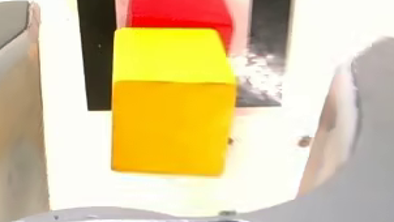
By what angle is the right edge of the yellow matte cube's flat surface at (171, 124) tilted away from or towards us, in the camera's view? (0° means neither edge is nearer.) away from us by 4 degrees
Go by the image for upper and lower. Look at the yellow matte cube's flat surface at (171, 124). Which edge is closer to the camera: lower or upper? the upper edge
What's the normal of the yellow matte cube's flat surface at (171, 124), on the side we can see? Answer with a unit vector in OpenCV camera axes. (0.10, 0.56, -0.82)
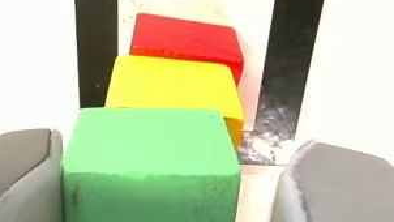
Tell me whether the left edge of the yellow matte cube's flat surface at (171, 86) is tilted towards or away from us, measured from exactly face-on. towards us
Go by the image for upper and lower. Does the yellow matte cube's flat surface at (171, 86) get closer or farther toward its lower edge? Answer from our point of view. closer
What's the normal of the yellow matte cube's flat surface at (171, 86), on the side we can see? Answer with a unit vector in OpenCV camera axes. (0.11, -0.87, -0.48)
